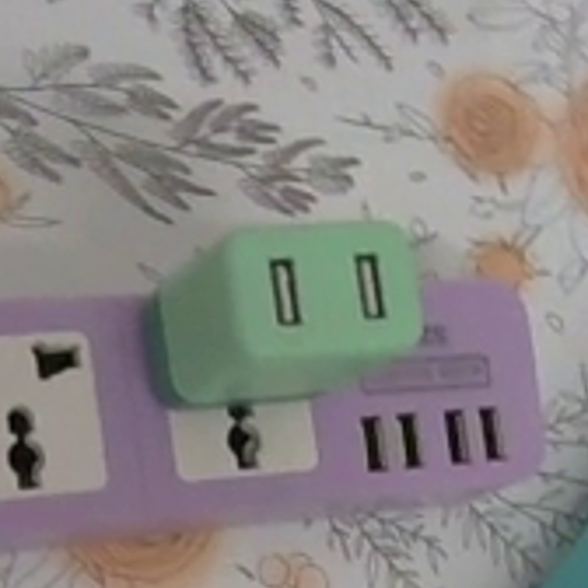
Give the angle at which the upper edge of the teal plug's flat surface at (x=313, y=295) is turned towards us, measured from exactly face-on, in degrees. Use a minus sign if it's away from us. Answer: -16
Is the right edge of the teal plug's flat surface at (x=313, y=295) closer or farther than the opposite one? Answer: Farther
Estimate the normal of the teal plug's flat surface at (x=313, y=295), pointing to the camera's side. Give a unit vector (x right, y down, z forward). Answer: x=0.43, y=-0.26, z=-0.87
